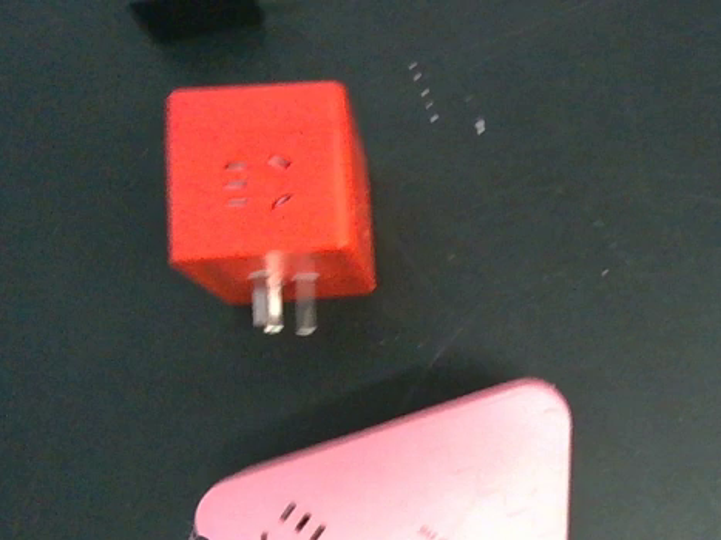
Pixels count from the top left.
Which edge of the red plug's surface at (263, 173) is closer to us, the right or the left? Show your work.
Normal (right, down, forward): x=-0.13, y=-0.30, z=-0.95
Result: right
